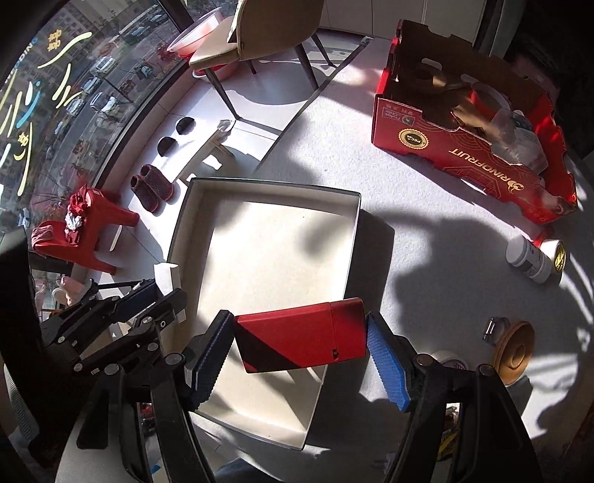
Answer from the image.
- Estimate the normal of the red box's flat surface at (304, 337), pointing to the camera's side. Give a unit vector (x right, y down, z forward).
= (-0.01, -0.04, -1.00)
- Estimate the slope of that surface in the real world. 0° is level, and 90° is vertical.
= 13°.
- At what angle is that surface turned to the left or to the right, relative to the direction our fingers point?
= 0°.
